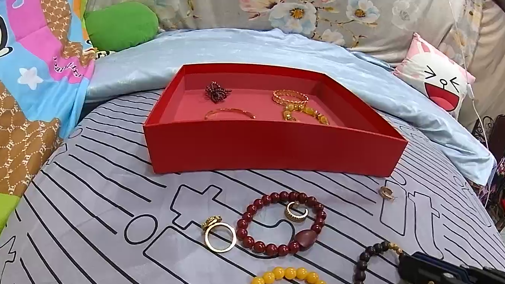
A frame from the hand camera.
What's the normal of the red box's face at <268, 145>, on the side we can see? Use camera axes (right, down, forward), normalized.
(0.12, 0.54, -0.83)
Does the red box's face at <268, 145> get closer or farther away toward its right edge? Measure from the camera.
Farther away.
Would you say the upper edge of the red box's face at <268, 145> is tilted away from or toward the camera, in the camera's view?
Toward.
